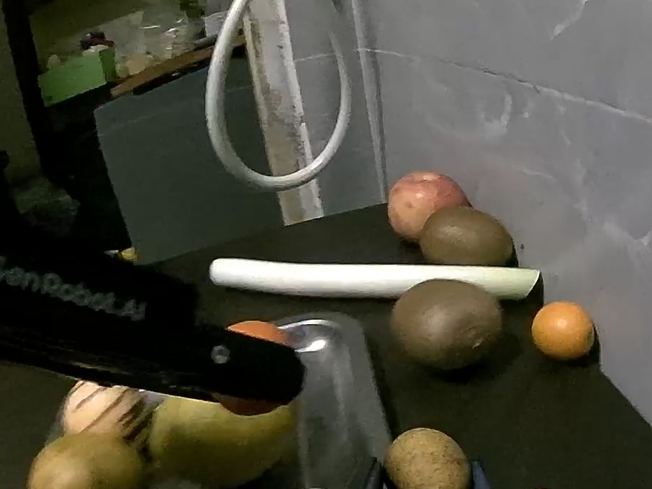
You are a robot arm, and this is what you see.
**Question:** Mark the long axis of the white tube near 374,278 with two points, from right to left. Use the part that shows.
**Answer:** 539,279 and 209,281

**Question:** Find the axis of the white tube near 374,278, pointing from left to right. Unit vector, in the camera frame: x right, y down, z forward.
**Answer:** (0.91, -0.03, -0.41)

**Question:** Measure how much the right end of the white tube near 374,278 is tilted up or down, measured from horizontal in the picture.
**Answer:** 0 degrees

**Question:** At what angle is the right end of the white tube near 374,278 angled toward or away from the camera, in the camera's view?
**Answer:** 21 degrees toward the camera

